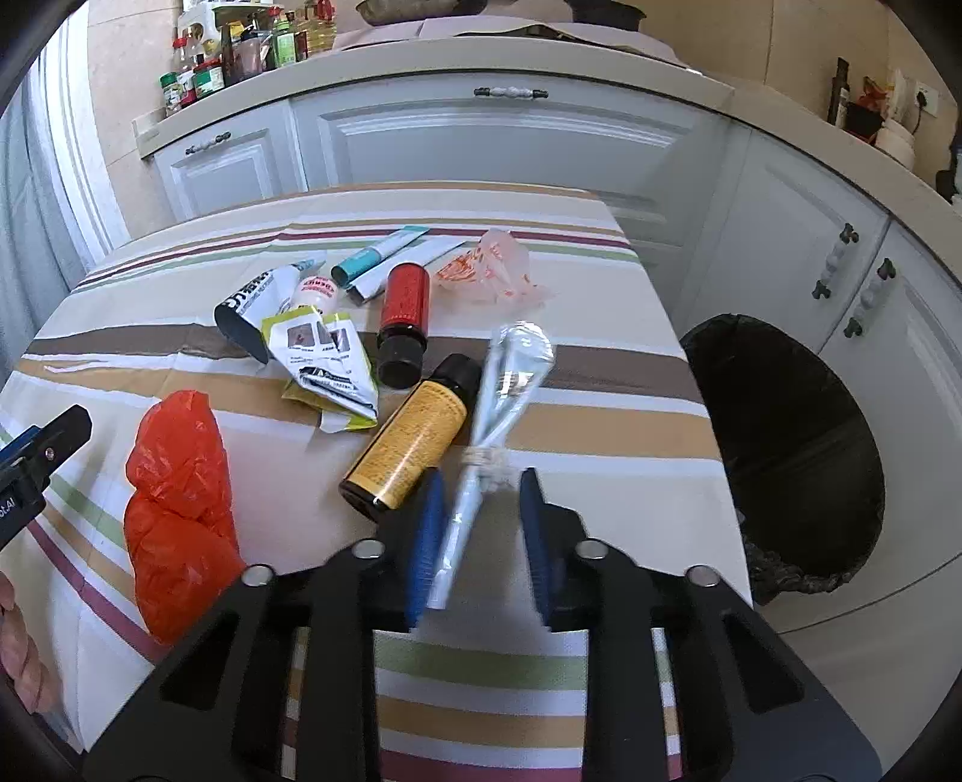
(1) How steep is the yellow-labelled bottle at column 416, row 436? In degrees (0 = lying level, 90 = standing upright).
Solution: 3 degrees
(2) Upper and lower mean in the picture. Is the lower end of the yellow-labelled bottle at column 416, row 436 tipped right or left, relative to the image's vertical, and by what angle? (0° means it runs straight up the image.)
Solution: Left by 39 degrees
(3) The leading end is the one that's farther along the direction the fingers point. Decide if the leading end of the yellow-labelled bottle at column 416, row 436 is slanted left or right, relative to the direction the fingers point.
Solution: Right
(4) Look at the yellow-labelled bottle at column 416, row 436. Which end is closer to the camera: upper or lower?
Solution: Lower
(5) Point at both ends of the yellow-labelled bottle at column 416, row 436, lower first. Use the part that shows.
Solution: column 357, row 510 and column 476, row 362
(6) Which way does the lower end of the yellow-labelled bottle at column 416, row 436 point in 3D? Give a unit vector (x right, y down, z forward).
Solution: (-0.48, 0.64, -0.60)
